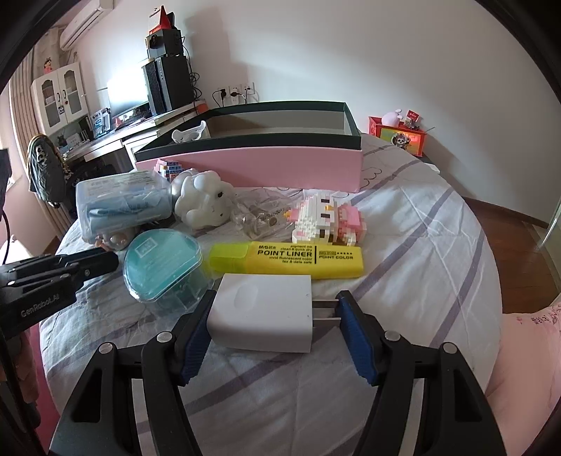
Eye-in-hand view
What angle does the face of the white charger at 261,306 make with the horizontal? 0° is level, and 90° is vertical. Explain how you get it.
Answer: Normal (right, down, forward): [-0.05, -0.83, -0.55]
Up: [-0.07, -0.76, -0.65]
Result: 7°
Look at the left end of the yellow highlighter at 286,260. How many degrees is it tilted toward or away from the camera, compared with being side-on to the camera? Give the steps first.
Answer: Ends: left 208,255; right 363,262
Axis, right to left (right, down, forward): [-0.99, -0.02, 0.14]
Result: 7° away
